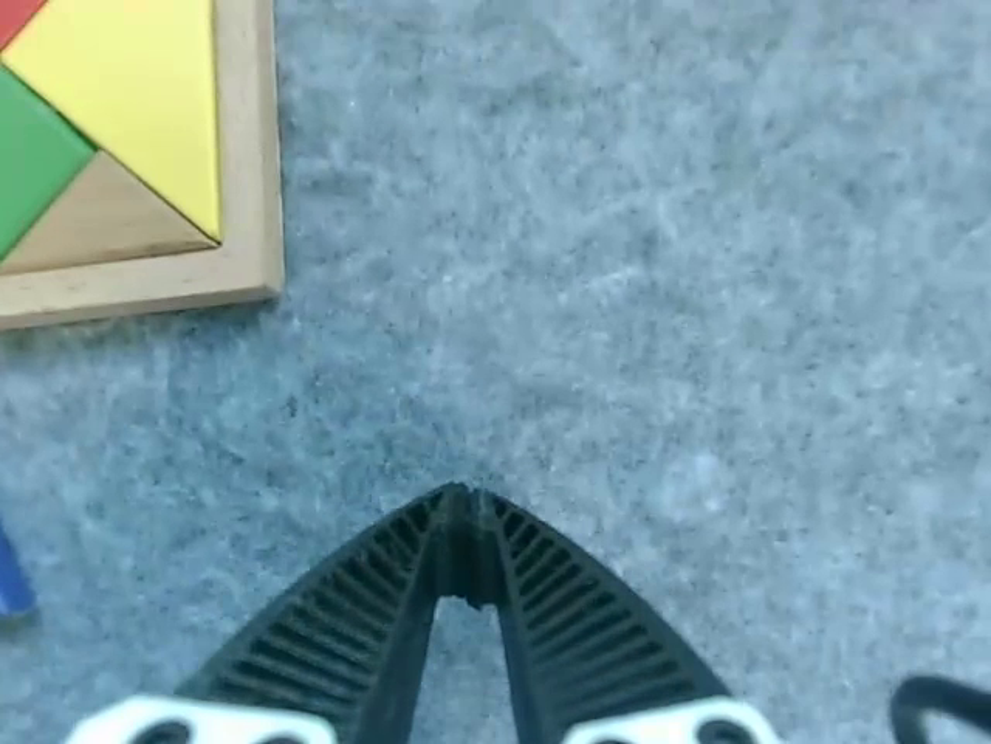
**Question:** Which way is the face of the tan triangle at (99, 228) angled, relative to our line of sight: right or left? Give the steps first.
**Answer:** Normal (right, down, forward): [-0.10, -0.13, -0.99]
Result: Left.

